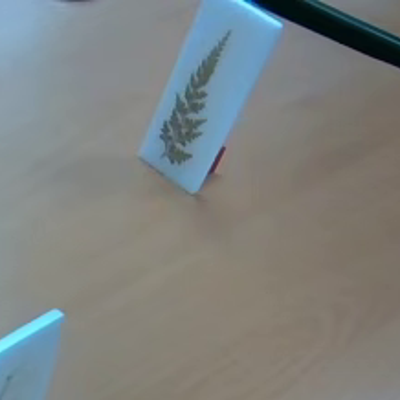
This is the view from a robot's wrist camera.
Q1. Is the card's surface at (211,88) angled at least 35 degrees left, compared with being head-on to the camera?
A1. No

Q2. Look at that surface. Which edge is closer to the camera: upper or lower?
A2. Upper

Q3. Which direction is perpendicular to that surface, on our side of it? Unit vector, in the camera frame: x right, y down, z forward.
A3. x=-0.43, y=0.24, z=-0.87

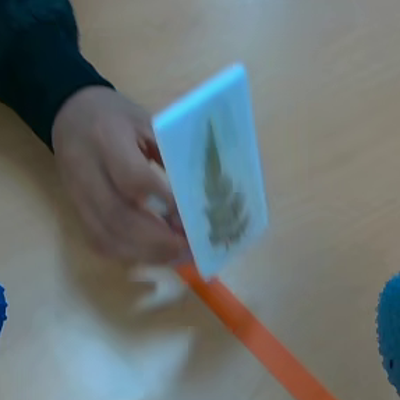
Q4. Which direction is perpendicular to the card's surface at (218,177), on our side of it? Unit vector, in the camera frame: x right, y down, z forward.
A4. x=0.68, y=0.32, z=-0.65

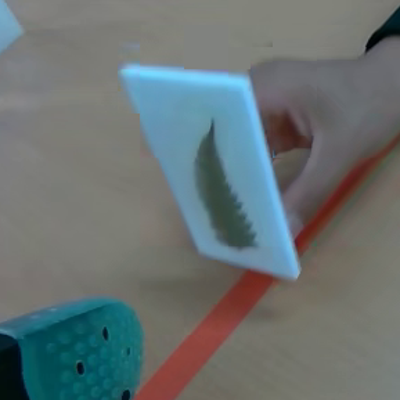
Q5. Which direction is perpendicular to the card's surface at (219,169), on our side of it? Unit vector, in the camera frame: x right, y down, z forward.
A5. x=-0.56, y=0.58, z=-0.60

